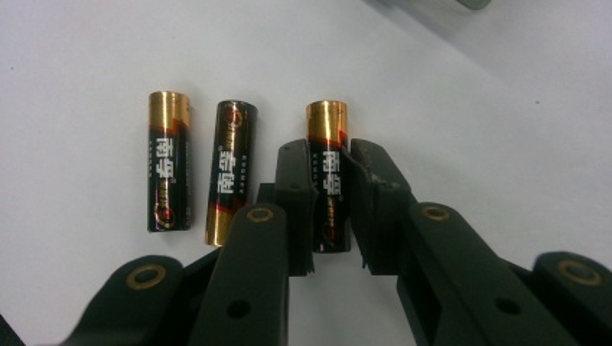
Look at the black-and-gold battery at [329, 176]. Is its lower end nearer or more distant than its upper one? Nearer
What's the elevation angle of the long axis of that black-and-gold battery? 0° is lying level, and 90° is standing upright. 1°
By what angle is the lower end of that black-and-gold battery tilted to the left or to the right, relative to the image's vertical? To the right by 4°
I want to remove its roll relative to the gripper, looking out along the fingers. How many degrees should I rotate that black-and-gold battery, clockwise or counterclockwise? Turn it clockwise by 4°
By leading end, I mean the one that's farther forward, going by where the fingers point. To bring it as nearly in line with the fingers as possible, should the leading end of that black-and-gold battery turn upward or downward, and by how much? Turn it downward by 63°
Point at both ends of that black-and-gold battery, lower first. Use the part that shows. [334, 251] and [324, 101]
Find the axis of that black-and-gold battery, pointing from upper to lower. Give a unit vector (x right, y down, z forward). (0.06, 0.99, -0.15)
